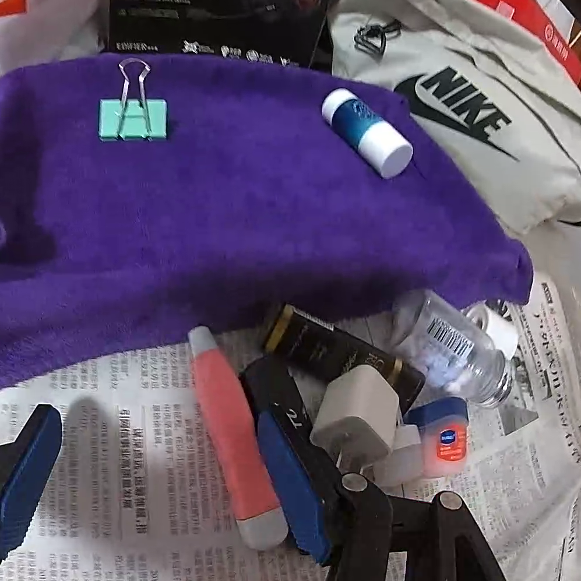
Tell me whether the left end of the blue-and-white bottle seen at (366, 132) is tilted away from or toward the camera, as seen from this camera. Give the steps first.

Ends: left (326, 97); right (403, 170)
Axis, right to left (right, down, forward): (-0.49, -0.81, 0.31)
Result: Away

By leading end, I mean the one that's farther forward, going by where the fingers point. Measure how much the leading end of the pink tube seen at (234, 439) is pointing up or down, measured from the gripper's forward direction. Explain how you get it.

Ends: upper (194, 328); lower (270, 548)
Axis, lower to upper (right, down, forward): (-0.43, -0.82, 0.38)
Fingers: (-0.36, -0.19, 0.91)
Result: Up by 47°

